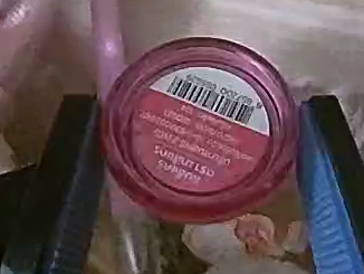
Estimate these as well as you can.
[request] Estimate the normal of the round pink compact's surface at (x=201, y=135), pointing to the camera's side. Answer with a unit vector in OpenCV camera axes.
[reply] x=-0.07, y=-0.35, z=-0.93
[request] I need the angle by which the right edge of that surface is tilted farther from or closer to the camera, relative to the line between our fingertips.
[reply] 3° closer to the camera.
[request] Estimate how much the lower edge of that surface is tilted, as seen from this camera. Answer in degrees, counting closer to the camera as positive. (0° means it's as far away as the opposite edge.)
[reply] 21
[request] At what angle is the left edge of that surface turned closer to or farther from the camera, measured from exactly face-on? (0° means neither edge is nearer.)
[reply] 3° farther from the camera.
